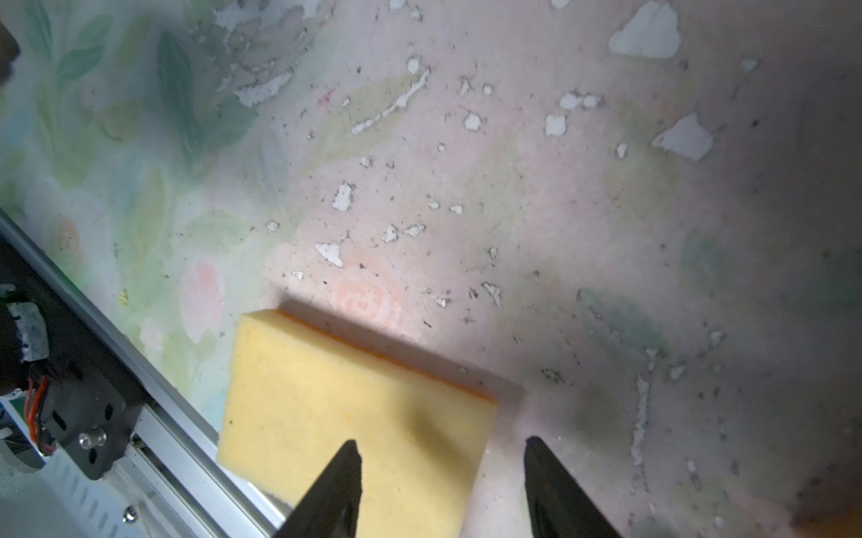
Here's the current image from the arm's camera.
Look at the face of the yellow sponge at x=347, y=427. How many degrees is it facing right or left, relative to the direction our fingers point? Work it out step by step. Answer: Normal (right, down, forward): x=-0.26, y=0.04, z=-0.96
Fingers: x=0.01, y=-0.42, z=0.91
Result: 15 degrees left
